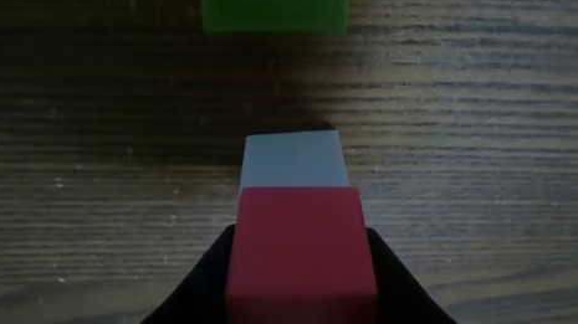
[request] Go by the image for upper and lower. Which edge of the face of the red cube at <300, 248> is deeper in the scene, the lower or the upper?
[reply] upper
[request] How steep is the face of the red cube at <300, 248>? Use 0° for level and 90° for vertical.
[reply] 85 degrees
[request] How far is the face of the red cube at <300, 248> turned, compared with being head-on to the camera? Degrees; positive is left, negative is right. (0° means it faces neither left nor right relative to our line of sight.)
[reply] 0
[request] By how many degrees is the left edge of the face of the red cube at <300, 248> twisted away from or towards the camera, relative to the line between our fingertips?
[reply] towards by 2 degrees
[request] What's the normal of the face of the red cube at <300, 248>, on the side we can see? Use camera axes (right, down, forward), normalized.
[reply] [-0.02, -0.76, -0.65]
